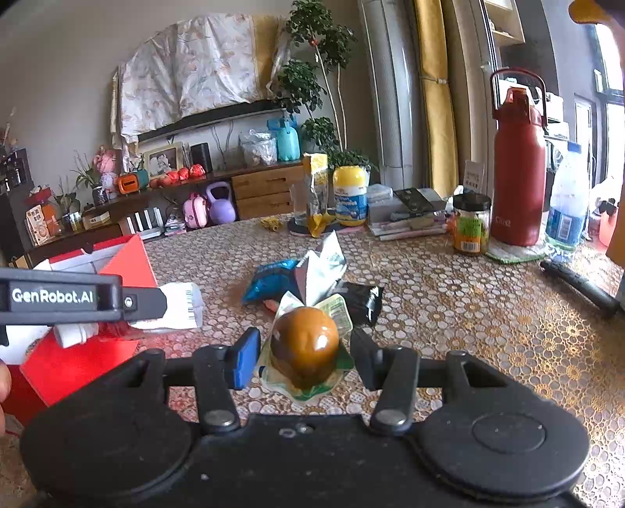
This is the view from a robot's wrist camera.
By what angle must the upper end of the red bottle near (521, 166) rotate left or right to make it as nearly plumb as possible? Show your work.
Ends: upper (515, 86); lower (516, 246)
Axis, lower to upper (right, down, forward): x=-0.11, y=-0.93, z=-0.34
Up: x=-0.12, y=-0.90, z=-0.42
Result: Turn it right by 3 deg
